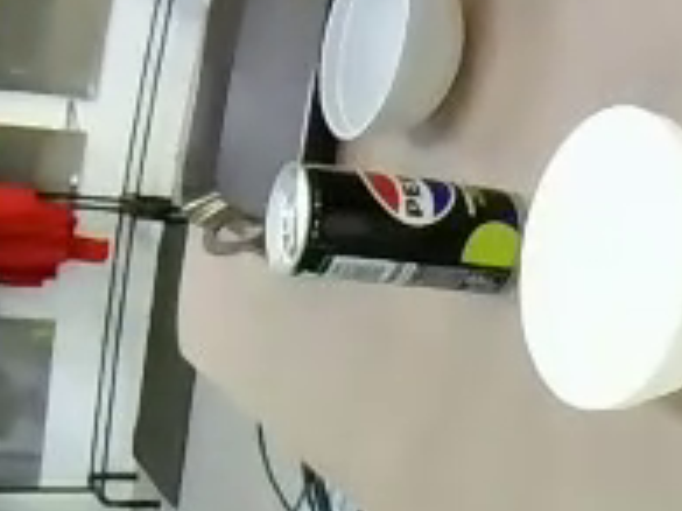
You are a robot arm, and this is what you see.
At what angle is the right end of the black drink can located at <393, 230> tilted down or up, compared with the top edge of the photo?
8° down
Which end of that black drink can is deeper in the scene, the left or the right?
Right
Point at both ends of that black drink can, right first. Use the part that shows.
<519, 250> and <266, 213>
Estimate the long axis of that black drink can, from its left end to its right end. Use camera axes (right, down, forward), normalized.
[0.93, 0.13, 0.34]
